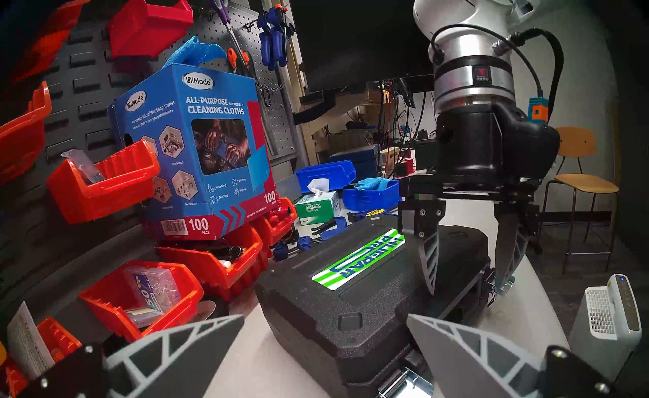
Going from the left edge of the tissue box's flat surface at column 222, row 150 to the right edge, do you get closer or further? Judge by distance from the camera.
Further
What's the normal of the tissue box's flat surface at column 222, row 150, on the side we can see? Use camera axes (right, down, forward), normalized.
[0.92, -0.05, -0.39]
